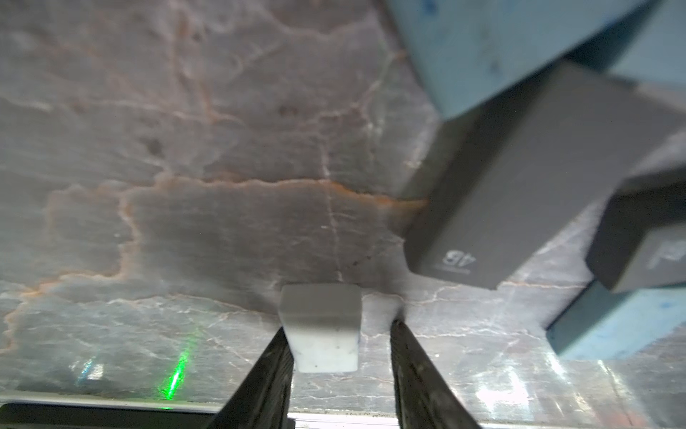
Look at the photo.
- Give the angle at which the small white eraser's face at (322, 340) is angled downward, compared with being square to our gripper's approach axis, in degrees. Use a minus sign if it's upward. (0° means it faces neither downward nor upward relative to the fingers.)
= 9
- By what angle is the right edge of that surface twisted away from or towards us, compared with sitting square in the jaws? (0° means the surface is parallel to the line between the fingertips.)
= Away from us by 2 degrees.
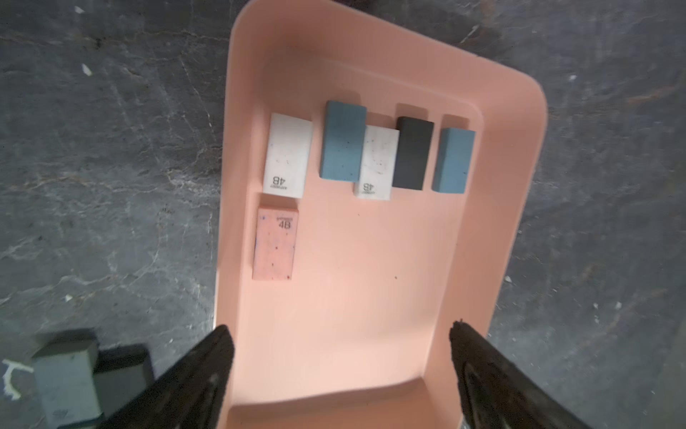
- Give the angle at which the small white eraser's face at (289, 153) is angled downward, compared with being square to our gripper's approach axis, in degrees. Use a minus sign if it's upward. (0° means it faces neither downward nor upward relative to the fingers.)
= -12
